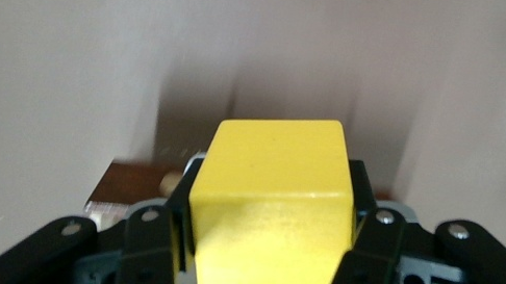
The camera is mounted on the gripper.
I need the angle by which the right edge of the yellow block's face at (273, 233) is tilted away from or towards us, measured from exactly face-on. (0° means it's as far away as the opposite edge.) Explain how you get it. Normal (right, down, forward): [-0.11, 0.48, -0.87]
Result: towards us by 4 deg
